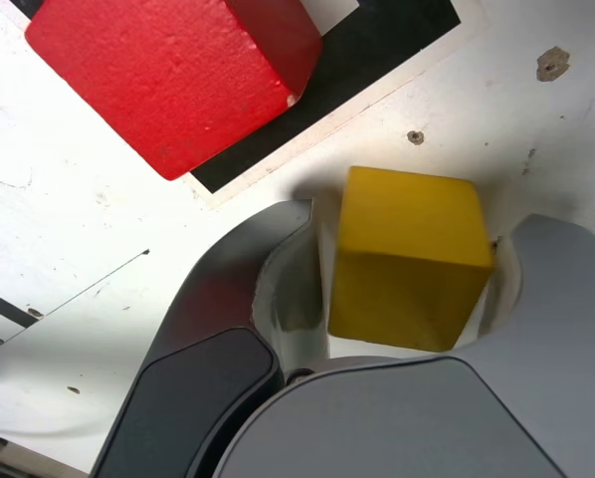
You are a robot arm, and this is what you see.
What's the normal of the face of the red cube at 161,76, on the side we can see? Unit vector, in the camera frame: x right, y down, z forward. [-0.18, 0.67, -0.72]
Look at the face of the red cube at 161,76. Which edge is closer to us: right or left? Right
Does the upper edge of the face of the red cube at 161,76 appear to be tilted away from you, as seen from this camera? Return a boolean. False
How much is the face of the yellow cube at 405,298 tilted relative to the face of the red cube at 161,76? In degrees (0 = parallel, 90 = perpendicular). 5 deg
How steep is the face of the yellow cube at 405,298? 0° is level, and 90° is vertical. 5 deg
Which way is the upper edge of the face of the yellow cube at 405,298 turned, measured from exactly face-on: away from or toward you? Toward
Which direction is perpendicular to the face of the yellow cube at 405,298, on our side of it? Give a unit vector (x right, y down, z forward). [-0.21, 0.60, -0.77]
